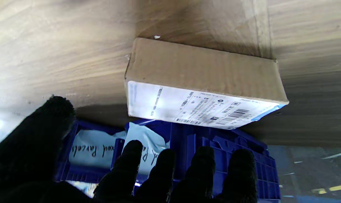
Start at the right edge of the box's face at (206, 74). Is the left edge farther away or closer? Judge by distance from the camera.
closer
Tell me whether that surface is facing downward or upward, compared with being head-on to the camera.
up
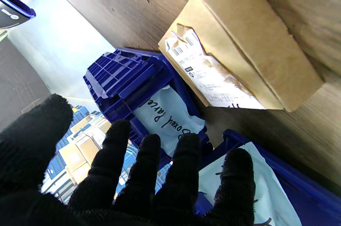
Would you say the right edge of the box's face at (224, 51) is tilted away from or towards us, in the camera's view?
towards
